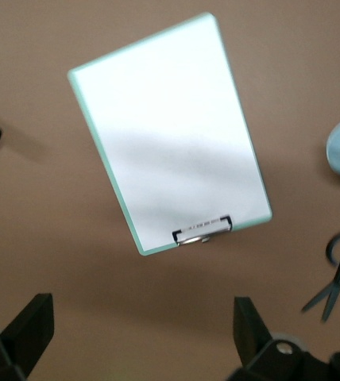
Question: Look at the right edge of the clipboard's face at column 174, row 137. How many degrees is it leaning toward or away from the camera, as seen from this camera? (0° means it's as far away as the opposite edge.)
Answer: Toward by 4 deg

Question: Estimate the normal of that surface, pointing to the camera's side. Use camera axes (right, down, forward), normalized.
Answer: x=-0.09, y=0.24, z=-0.97

